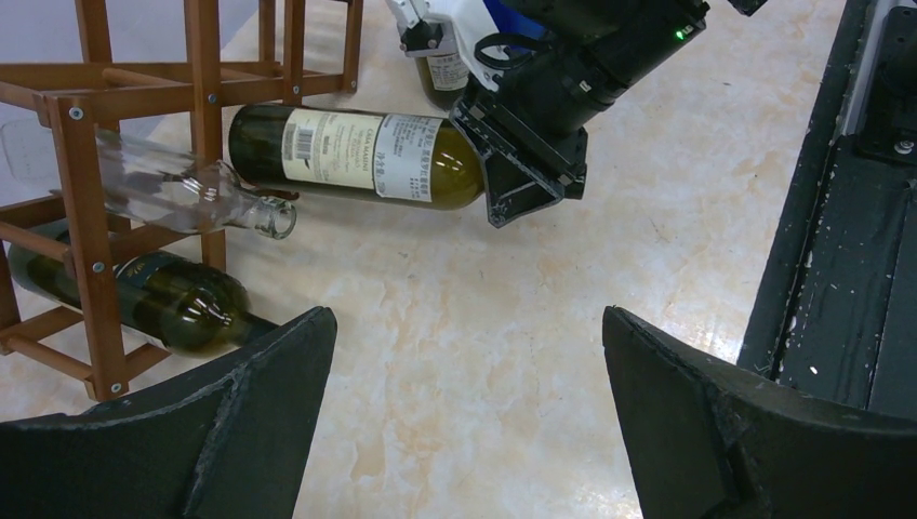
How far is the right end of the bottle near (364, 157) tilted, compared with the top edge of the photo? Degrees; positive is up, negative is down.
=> -6
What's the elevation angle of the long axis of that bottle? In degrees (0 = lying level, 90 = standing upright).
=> 1°
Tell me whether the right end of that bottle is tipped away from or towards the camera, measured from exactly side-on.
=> Towards
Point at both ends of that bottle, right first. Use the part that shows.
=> (485, 171) and (228, 142)
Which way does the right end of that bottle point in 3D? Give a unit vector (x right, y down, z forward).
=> (0.96, 0.15, -0.22)
